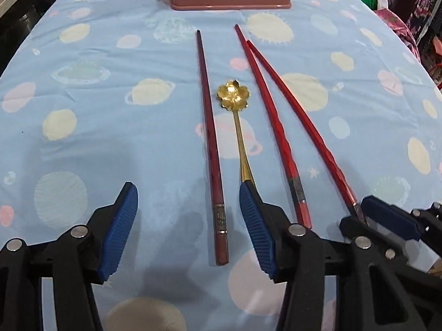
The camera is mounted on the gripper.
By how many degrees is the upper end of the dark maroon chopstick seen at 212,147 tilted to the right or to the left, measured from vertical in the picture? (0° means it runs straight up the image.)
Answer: To the left by 6 degrees
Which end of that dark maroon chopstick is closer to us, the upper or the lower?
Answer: The lower end
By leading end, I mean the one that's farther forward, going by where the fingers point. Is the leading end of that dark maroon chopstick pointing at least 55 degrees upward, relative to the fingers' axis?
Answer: No
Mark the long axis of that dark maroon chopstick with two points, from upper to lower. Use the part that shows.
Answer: 197,30 and 223,265
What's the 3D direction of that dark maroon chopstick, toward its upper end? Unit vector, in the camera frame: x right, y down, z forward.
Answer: x=-0.11, y=-0.90, z=0.42
